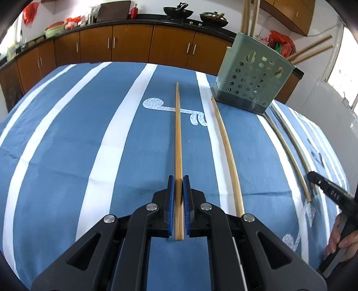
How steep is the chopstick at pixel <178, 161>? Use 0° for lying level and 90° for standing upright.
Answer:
1 degree
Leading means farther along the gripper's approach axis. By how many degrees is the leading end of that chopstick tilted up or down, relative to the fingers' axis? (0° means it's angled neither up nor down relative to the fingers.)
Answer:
Up by 34 degrees
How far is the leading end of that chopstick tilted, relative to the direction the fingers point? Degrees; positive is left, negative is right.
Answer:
0
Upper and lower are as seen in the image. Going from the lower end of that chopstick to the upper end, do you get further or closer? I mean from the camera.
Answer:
Further
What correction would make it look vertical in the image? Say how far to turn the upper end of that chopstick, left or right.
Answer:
Turn it right by 1 degree
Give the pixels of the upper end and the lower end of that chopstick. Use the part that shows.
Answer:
<177, 82> and <179, 240>
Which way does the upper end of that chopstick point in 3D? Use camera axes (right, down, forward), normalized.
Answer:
[-0.01, -0.76, 0.65]
